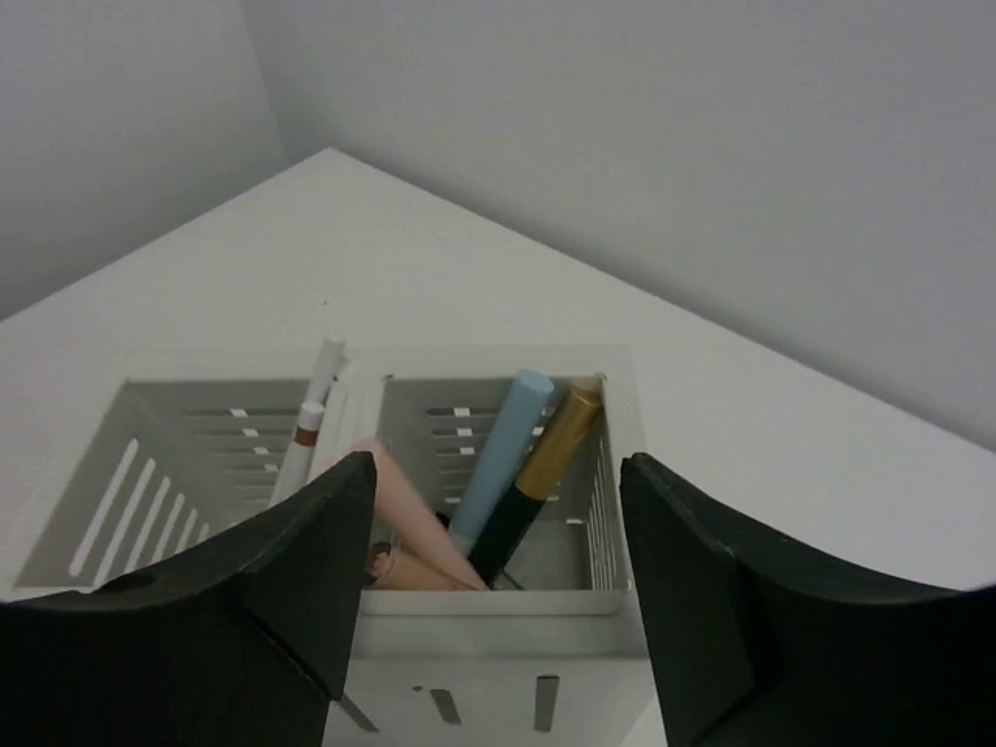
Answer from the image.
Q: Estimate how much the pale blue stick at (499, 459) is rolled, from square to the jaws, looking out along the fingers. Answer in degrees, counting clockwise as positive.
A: 26
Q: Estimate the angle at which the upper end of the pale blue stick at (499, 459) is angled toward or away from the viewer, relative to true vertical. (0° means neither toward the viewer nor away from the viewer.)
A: away by 27°
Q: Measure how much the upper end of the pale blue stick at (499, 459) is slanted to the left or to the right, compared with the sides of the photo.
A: right by 26°
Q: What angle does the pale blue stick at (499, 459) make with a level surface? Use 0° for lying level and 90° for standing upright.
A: 53°
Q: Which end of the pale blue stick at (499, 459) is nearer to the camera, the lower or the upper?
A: upper
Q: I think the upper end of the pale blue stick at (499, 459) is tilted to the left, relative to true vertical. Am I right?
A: nope
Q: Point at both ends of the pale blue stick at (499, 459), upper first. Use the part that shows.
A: (541, 373) and (456, 549)
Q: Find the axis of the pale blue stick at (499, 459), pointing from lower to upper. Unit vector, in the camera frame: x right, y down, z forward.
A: (0.39, -0.86, -0.32)
